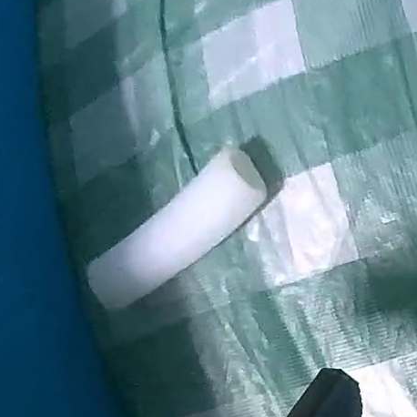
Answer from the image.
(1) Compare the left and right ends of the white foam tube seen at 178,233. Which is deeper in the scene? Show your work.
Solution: Ends: right 262,168; left 98,302
Axis, left to right (right, down, forward): x=0.74, y=-0.54, z=-0.40
Result: The left end.
